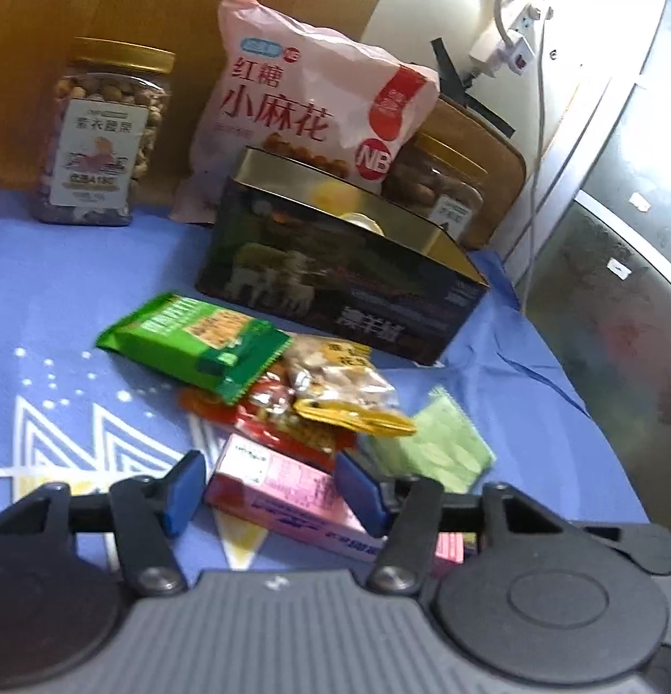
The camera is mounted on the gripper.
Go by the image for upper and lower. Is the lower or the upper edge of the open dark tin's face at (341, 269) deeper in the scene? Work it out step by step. Normal (right, down, forward): (0.11, 0.62, -0.78)
Result: The lower edge.
